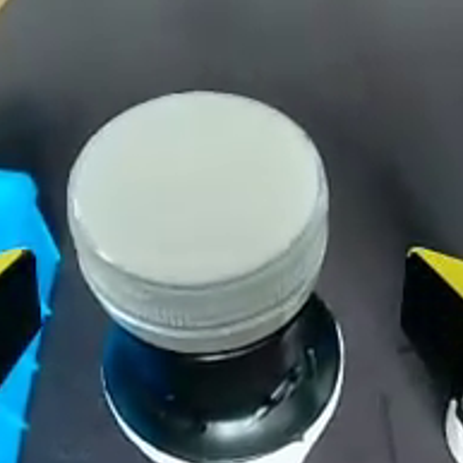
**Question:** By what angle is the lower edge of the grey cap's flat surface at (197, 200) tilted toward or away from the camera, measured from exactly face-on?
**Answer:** toward the camera by 35°

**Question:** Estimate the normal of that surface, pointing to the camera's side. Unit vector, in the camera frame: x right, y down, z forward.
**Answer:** (-0.06, -0.51, -0.86)

